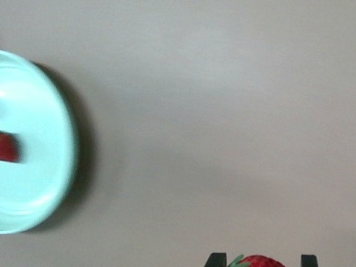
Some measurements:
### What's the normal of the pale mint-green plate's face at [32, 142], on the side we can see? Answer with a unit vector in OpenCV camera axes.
(-0.50, -0.01, -0.87)

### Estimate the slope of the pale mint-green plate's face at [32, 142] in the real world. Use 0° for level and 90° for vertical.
2 degrees

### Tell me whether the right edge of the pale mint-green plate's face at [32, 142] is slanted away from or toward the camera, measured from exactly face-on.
Toward

